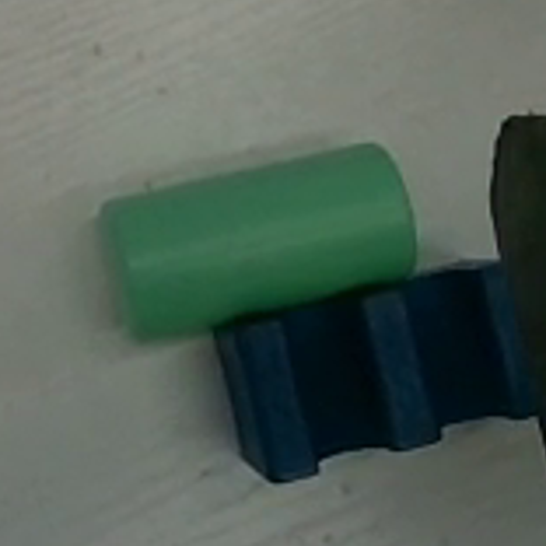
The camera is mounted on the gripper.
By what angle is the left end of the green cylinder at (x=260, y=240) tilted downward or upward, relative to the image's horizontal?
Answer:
14° downward
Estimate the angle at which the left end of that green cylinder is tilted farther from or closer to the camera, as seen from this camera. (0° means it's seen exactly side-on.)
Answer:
11° closer to the camera
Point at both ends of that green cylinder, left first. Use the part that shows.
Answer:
(x=113, y=277) and (x=408, y=202)
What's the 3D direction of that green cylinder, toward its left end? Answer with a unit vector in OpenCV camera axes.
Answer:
(-0.95, 0.25, -0.19)
